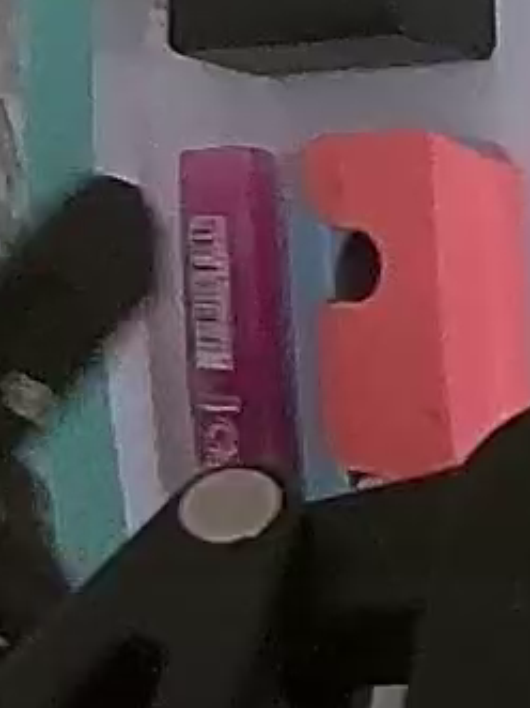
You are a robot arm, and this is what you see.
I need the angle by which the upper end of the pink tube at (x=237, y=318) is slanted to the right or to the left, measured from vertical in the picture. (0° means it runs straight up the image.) left by 3°
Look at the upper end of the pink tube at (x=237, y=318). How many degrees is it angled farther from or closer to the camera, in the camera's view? farther by 3°
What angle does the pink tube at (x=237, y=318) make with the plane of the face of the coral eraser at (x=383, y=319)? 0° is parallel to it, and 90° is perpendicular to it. 2°
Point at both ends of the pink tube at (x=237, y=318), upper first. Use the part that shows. (x=233, y=145) and (x=251, y=490)
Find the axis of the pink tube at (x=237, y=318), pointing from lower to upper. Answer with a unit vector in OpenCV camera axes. [-0.02, -1.00, 0.02]
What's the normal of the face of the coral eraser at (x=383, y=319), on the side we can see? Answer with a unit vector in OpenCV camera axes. [-0.64, 0.04, -0.77]
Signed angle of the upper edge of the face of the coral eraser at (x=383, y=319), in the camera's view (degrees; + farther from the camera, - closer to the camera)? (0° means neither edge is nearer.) -1
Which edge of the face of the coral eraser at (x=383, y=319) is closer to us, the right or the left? right
